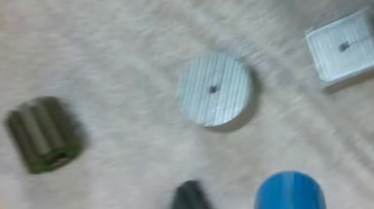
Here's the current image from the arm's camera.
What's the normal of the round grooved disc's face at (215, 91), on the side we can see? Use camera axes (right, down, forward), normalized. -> x=-0.33, y=-0.21, z=-0.92
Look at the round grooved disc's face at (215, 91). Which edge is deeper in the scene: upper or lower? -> upper
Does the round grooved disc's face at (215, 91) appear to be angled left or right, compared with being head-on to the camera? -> left
